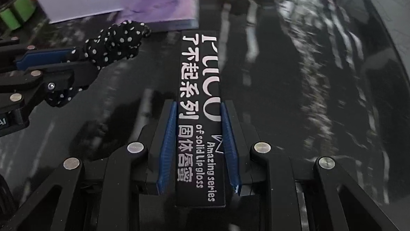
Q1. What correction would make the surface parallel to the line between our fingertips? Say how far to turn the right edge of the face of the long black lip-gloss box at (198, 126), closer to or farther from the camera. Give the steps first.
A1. Normal (right, down, forward): x=0.01, y=-0.38, z=-0.92
Line between the fingertips: x=1.00, y=0.00, z=0.03
Result: turn it farther from the camera by 1°

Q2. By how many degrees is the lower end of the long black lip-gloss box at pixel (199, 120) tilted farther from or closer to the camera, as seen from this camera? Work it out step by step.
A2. Ends: lower (199, 208); upper (198, 30)
Axis, upper to lower (right, down, forward): x=0.02, y=0.92, z=-0.38
Result: closer to the camera by 26°

